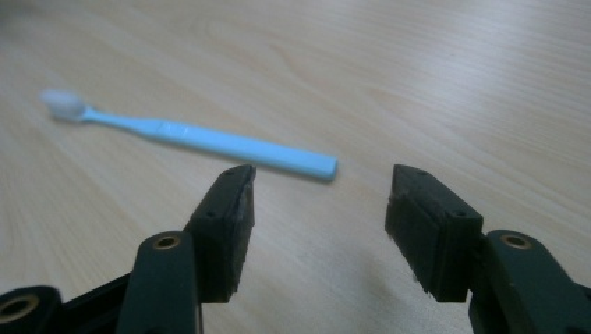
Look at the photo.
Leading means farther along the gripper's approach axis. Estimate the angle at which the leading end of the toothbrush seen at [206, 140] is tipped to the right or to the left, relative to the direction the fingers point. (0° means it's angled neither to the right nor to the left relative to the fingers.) 71° left
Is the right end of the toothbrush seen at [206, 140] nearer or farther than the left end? nearer
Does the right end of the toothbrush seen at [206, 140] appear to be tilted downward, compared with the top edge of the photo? yes
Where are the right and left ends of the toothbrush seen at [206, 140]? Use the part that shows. [336, 168] and [38, 103]
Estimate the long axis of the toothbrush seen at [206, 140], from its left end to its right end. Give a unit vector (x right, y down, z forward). x=0.94, y=0.21, z=-0.27
